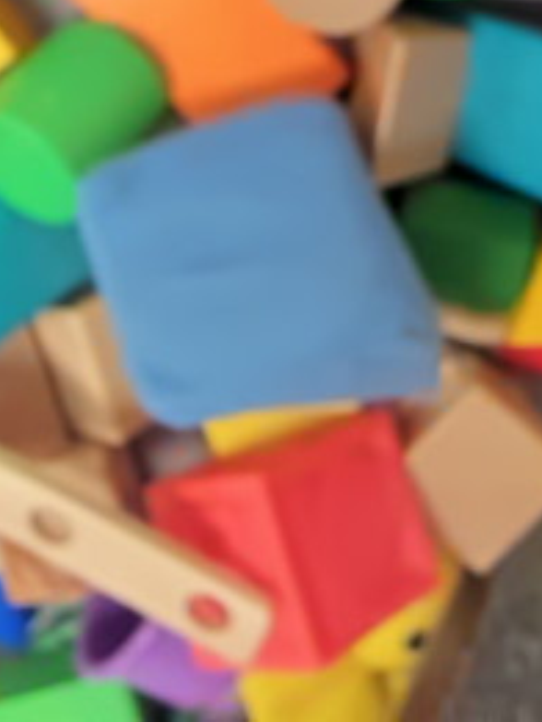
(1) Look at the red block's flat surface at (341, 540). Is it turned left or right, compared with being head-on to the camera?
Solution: right
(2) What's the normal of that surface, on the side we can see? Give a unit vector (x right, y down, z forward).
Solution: x=0.61, y=-0.14, z=-0.78
